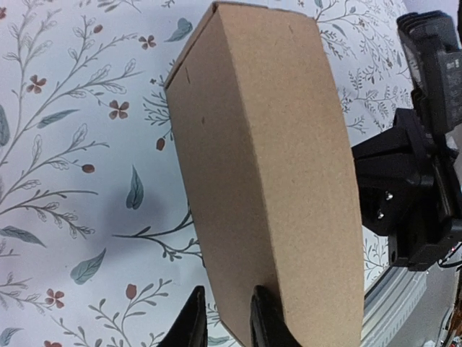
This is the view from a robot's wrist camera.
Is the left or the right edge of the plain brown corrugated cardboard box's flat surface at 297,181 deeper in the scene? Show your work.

Normal (right, down, forward): [0.32, -0.01, -0.95]
Result: the right edge

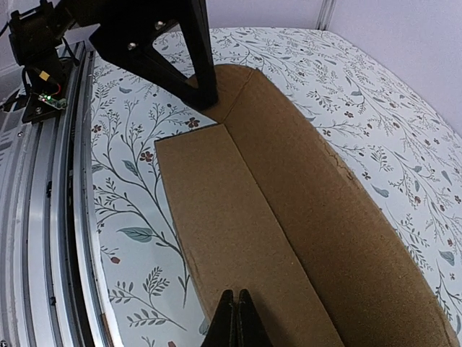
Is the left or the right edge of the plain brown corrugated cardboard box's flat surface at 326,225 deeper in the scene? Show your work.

Normal (right, down, forward): [-0.78, -0.07, -0.63]
Result: the left edge

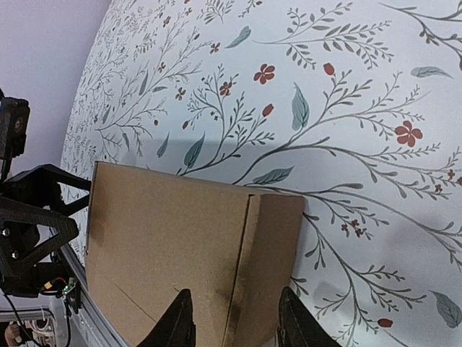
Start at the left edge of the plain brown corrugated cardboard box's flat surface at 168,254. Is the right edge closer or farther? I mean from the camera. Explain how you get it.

Normal (right, down, forward): [-0.62, -0.13, -0.78]
Result: closer

